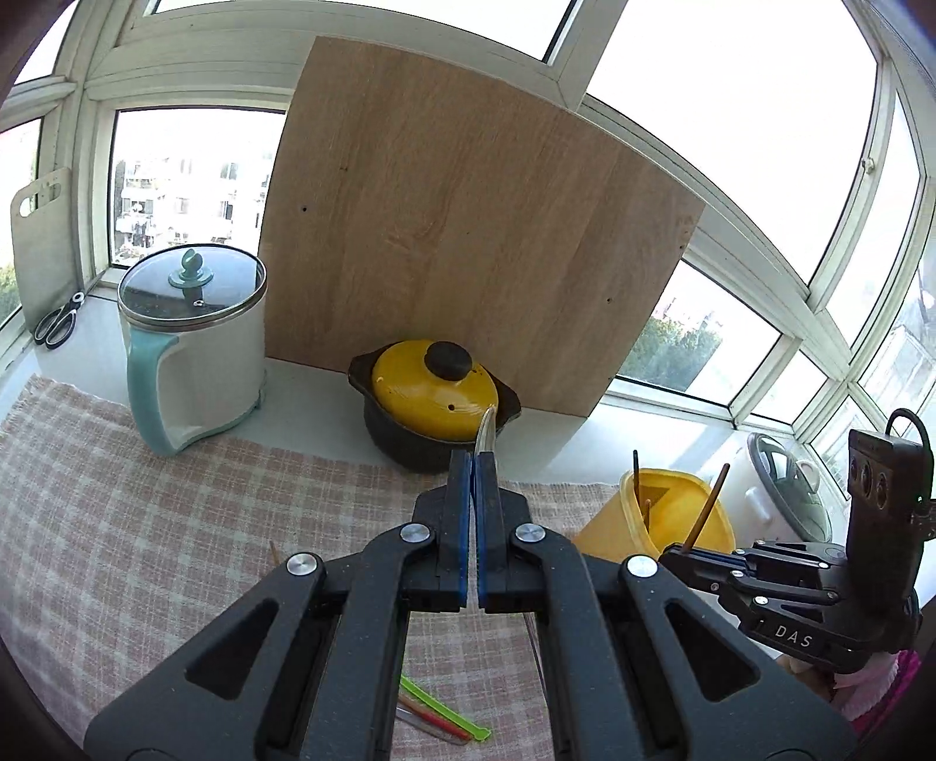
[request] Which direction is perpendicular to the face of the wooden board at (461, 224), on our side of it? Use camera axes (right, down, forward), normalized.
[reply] x=0.16, y=0.59, z=-0.79
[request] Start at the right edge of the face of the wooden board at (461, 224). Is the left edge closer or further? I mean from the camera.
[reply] closer
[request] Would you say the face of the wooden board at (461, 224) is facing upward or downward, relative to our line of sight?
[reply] down
